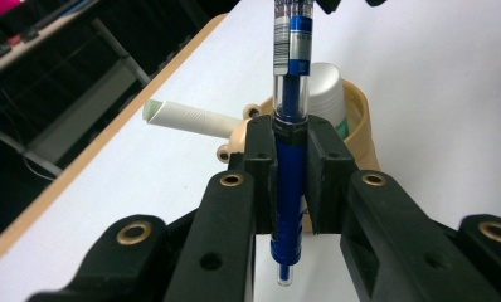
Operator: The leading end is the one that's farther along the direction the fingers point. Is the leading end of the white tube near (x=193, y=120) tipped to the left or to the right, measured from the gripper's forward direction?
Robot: right
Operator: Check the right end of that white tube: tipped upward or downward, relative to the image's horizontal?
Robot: down
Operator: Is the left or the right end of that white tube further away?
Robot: right
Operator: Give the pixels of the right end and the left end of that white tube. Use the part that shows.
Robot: (x=239, y=131) and (x=143, y=109)
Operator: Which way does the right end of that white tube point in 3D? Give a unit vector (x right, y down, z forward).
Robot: x=0.83, y=0.16, z=0.53
